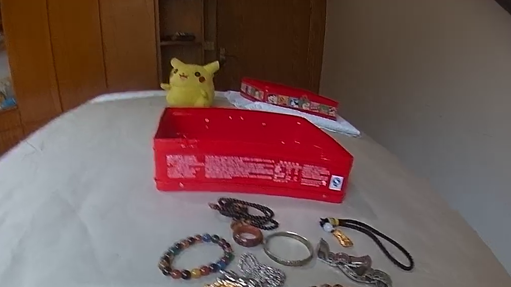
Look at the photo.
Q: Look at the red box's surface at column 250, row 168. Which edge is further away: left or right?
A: right
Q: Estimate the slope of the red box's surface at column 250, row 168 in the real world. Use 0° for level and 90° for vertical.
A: 88°
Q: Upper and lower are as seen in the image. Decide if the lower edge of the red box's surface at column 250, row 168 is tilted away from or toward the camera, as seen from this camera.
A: away
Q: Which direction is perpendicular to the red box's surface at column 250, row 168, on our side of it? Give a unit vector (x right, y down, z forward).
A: x=0.18, y=0.27, z=-0.95
